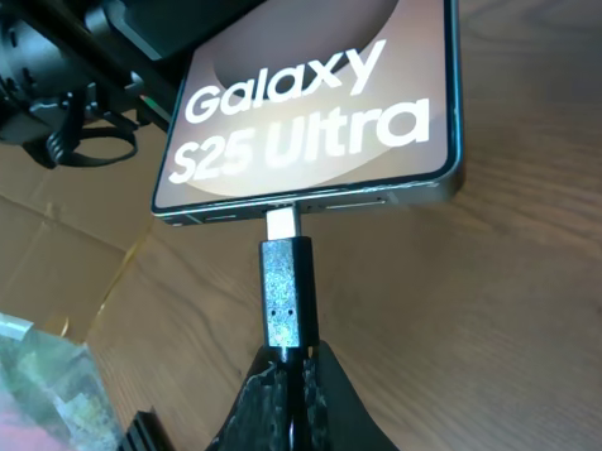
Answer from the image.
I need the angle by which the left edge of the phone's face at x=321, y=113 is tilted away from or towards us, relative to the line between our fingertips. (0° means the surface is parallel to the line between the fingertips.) 28° away
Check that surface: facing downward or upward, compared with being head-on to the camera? up
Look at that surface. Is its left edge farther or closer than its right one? farther
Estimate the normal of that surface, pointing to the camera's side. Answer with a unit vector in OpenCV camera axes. (-0.44, -0.36, -0.82)
